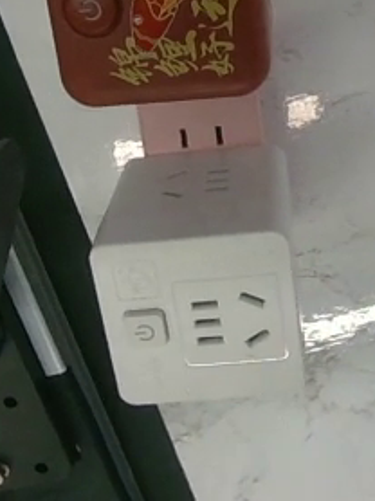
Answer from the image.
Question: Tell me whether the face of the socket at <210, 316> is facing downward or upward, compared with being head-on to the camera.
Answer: Downward.

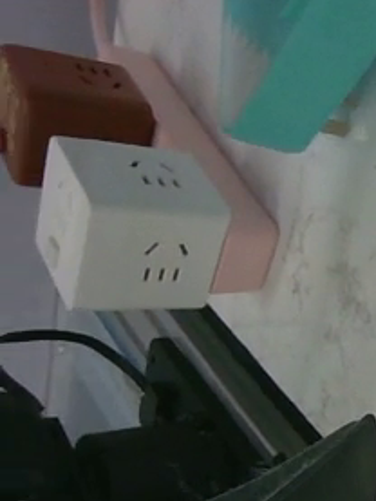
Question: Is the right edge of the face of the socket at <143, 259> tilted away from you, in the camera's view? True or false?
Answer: True.

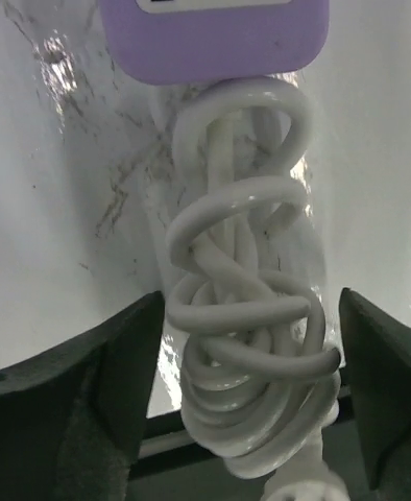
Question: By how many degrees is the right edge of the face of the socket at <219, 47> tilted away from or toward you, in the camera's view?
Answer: Away from me by 6°.

